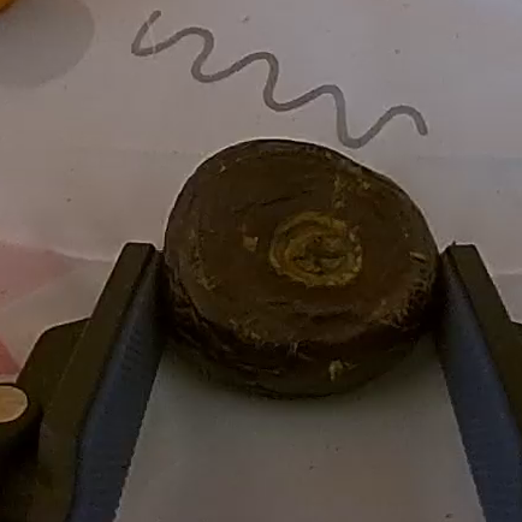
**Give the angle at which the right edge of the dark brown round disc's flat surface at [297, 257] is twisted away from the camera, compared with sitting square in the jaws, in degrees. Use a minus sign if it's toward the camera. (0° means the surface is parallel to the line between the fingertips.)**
1

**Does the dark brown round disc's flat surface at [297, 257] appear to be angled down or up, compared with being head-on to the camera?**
up

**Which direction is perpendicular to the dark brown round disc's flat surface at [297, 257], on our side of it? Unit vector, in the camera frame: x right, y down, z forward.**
x=-0.02, y=-0.45, z=-0.89

